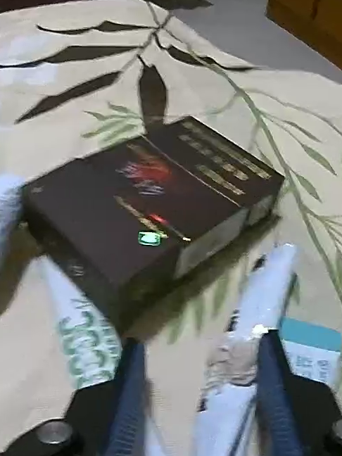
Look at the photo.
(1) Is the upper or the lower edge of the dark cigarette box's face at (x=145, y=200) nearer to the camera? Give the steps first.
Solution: Normal (right, down, forward): x=0.17, y=-0.69, z=-0.70
Result: lower
